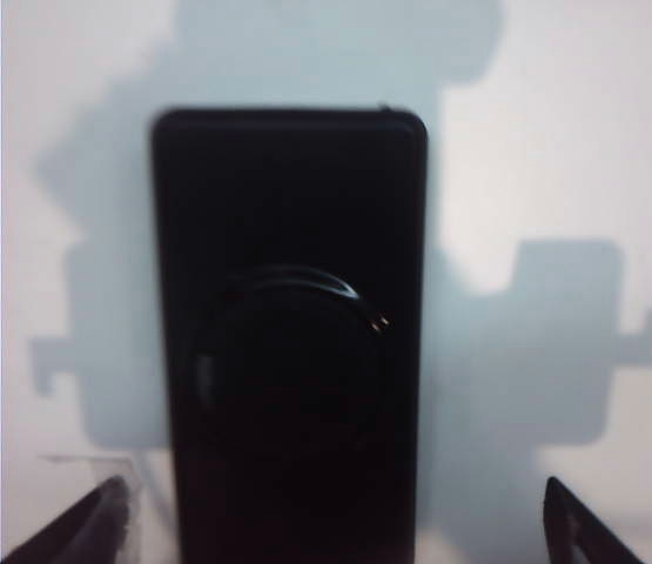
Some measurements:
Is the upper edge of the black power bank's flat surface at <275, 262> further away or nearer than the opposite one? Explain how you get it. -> Normal (right, down, forward): [-0.09, 0.17, -0.98]
Result: Nearer.
